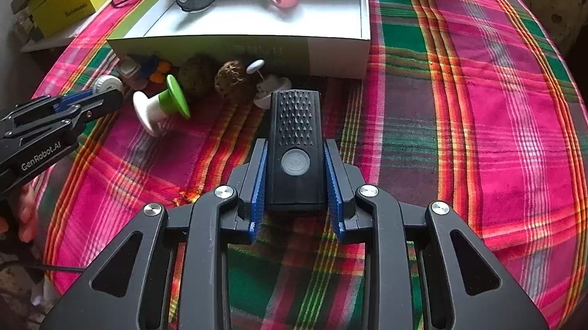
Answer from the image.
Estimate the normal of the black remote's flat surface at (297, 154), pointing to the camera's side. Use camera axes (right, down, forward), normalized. (-0.09, -0.33, -0.94)
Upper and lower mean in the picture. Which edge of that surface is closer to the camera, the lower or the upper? the lower edge
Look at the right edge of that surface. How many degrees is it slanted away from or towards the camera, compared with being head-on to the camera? towards the camera by 5°
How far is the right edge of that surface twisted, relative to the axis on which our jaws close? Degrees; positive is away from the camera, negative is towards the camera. -6
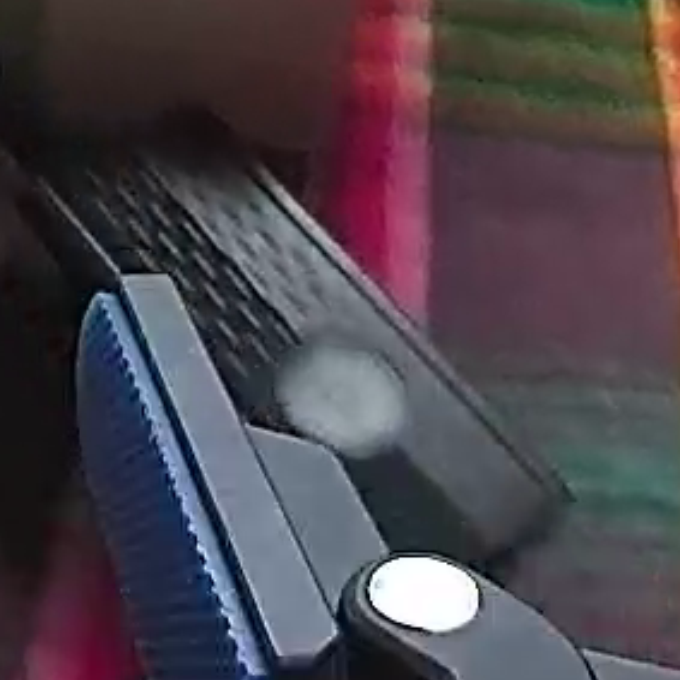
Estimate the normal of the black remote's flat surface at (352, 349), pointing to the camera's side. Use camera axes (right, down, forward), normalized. (0.19, -0.56, -0.81)
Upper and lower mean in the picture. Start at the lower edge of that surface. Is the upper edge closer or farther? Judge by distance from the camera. farther
